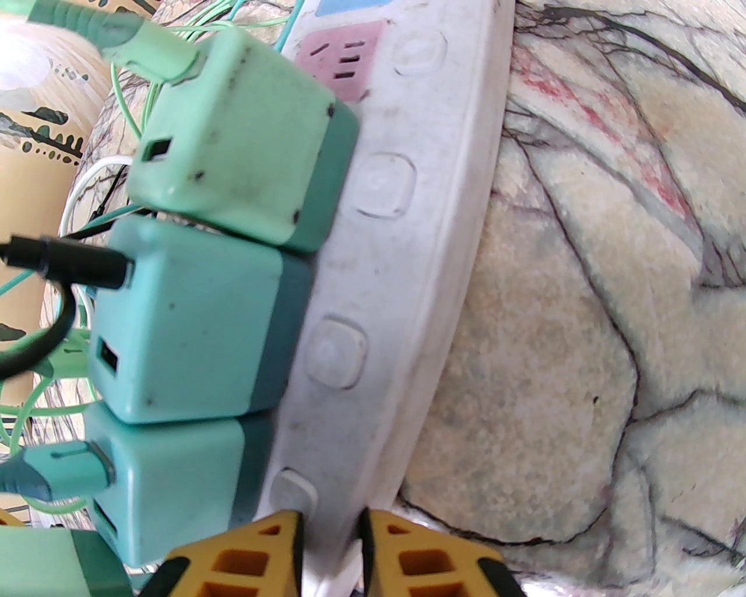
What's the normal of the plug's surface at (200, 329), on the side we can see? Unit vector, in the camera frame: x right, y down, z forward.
[0.82, 0.24, -0.51]
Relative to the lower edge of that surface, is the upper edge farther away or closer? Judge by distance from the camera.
Closer.
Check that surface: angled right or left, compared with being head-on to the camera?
Right.
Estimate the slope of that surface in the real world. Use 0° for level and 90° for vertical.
88 deg.
